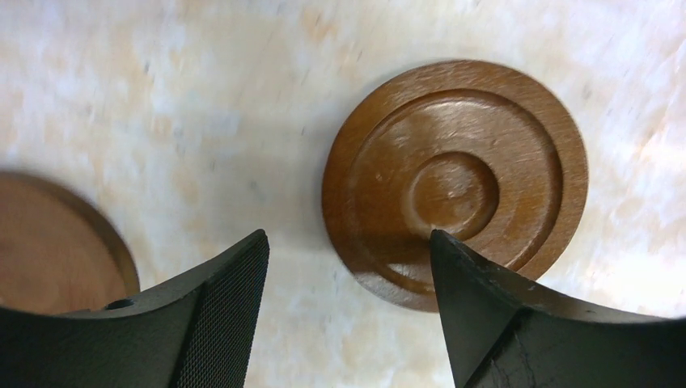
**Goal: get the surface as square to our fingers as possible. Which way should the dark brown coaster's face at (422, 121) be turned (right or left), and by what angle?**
turn it right by 3 degrees

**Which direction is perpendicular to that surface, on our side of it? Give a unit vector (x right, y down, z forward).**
(-0.06, 0.28, -0.96)

